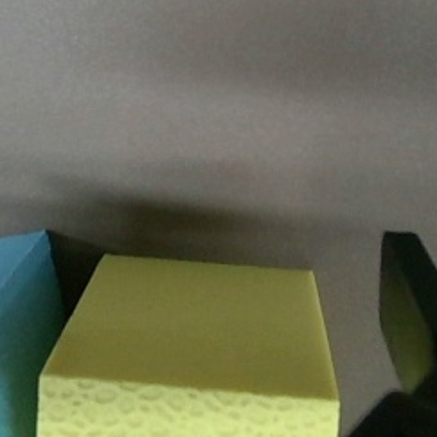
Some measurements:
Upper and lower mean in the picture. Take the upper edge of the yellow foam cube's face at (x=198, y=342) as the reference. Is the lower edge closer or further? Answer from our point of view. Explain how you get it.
Normal (right, down, forward): [0.08, -0.94, -0.34]
Result: Closer
